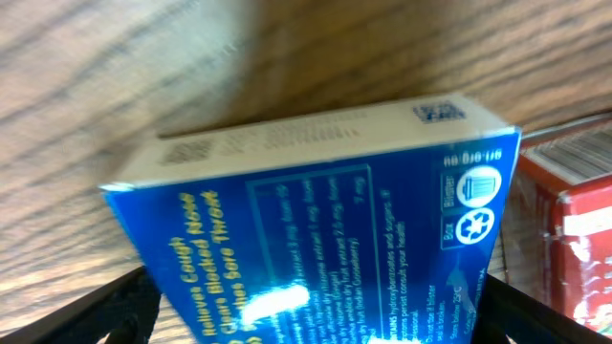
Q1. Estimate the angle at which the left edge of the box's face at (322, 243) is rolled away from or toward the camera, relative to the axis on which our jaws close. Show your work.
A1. Normal (right, down, forward): (0.02, 0.40, -0.91)
Line between the fingertips: (1.00, 0.01, 0.00)
Result: Toward the camera by 1 deg.

